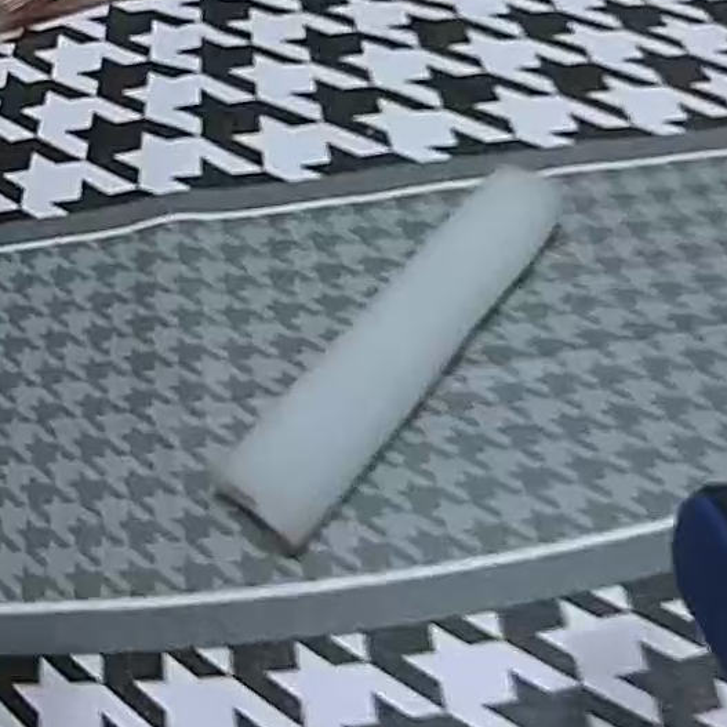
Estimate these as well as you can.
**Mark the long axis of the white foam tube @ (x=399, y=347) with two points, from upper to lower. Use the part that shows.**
(x=538, y=171) and (x=255, y=519)

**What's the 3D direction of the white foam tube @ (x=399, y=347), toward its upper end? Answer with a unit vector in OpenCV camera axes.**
x=0.57, y=-0.69, z=0.45

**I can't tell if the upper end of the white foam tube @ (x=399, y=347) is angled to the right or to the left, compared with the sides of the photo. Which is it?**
right

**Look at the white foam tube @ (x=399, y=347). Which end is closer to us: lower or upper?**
lower

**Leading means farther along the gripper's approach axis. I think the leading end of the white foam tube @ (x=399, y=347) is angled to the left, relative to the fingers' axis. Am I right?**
no

